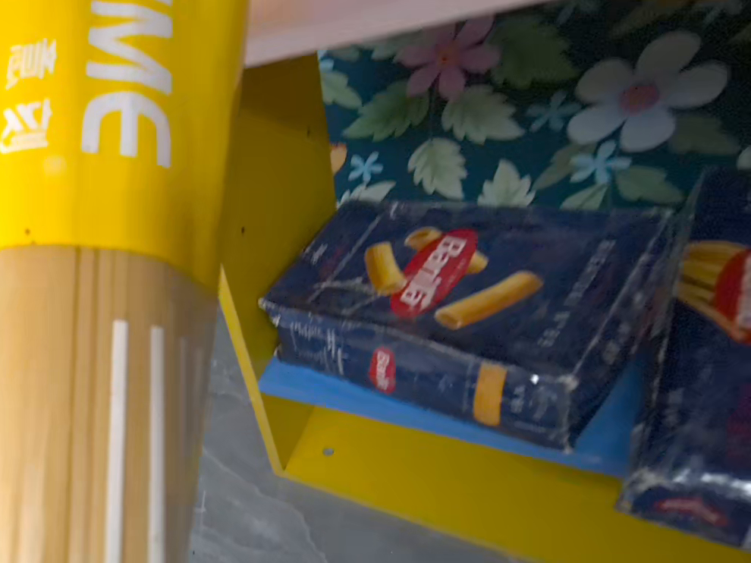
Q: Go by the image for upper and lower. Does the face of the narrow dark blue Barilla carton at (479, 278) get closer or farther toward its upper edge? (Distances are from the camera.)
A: Farther
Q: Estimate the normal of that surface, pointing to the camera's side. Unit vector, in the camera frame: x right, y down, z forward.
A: x=-0.13, y=-0.76, z=-0.64
